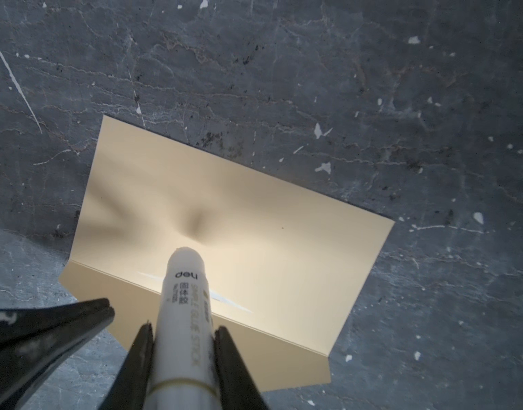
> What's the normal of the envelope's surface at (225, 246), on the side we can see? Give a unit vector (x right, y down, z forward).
x=0.24, y=0.15, z=-0.96
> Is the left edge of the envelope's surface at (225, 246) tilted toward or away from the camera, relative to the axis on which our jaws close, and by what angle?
Away by 5°
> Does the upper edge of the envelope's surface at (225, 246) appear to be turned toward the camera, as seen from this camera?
Yes
